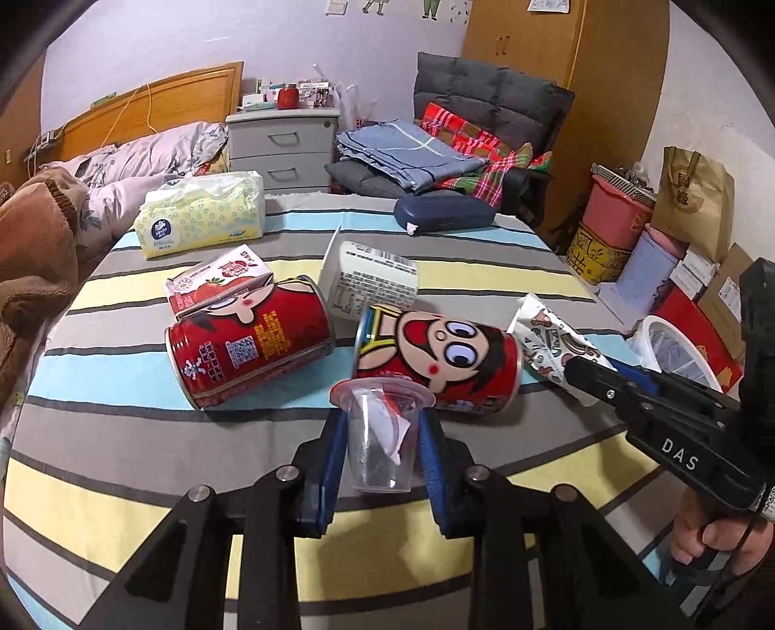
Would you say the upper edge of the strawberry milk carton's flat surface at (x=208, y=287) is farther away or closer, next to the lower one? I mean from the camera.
farther away
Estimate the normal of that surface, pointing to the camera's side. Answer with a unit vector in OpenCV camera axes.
(0.10, -0.76, -0.64)
